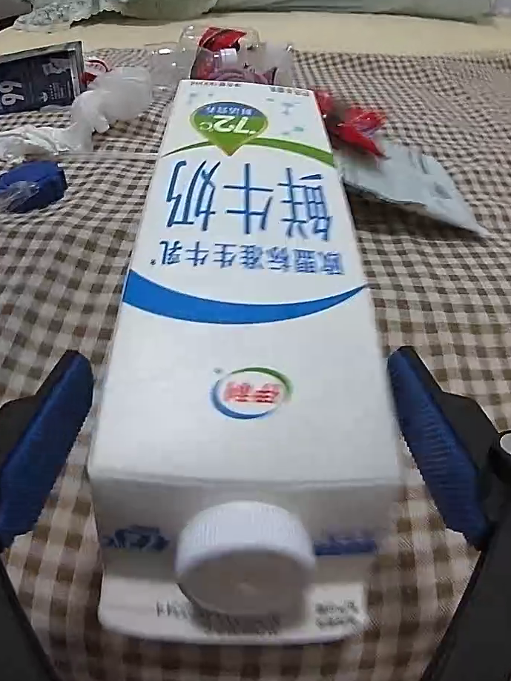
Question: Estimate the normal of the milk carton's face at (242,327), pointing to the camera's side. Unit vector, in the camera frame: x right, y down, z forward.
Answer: [0.09, -0.59, -0.80]

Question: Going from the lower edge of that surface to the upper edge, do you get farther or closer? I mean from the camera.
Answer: Farther.

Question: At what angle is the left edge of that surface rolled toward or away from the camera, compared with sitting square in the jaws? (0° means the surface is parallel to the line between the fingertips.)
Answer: Toward the camera by 3 degrees.

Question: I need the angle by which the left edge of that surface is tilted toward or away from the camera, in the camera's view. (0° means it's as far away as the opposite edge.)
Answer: Toward the camera by 5 degrees.

